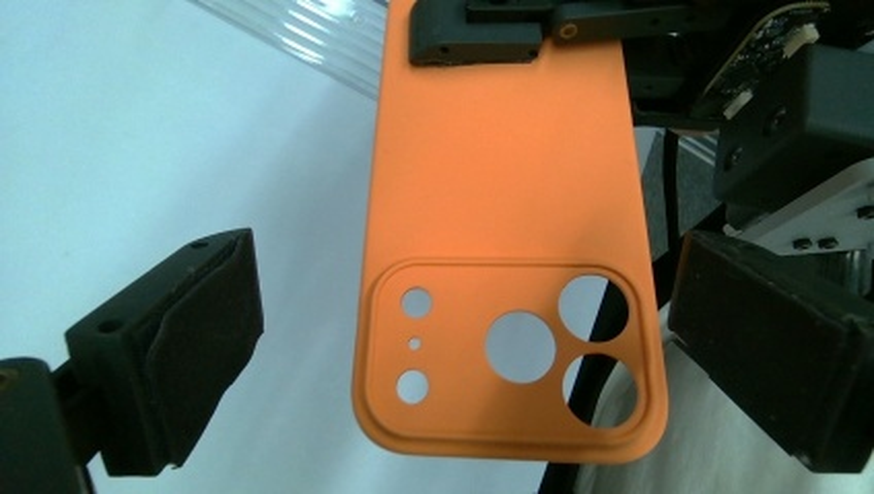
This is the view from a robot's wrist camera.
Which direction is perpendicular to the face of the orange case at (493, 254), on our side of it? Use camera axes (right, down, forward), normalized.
[-0.07, -0.34, -0.94]

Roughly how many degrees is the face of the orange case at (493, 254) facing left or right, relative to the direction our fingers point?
Left by 5°

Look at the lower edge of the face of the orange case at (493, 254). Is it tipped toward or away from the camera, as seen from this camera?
Toward the camera

